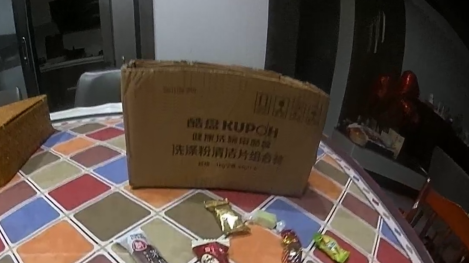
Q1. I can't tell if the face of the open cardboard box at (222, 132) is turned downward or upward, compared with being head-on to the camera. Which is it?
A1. down

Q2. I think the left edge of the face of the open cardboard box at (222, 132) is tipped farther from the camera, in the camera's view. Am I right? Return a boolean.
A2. false

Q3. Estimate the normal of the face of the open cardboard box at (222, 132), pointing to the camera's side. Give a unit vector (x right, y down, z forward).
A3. x=0.20, y=0.36, z=-0.91

